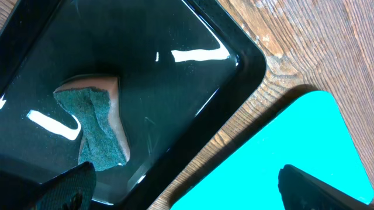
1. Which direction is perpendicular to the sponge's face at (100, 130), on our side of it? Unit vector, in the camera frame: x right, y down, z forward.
(0.29, 0.45, -0.84)
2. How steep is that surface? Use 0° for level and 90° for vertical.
5°.
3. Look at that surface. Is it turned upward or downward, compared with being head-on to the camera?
Downward.
